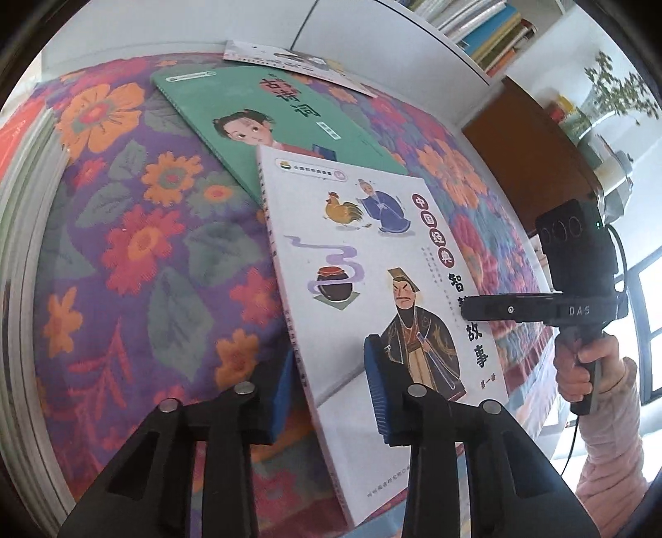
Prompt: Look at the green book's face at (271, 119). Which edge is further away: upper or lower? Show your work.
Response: Normal (right, down, forward): (0.46, -0.42, -0.78)
Result: Upper.

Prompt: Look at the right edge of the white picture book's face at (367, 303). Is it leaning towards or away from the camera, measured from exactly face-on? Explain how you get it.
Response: Normal (right, down, forward): (0.45, -0.44, -0.78)
Result: Away.

